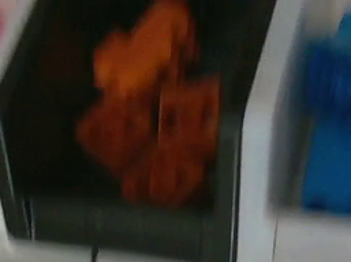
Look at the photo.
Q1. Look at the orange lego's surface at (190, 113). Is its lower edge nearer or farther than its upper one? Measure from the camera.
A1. Nearer.

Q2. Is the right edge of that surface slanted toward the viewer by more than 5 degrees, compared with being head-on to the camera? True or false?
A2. True.

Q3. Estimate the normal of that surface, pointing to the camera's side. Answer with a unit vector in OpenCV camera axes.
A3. x=-0.26, y=-0.58, z=-0.77

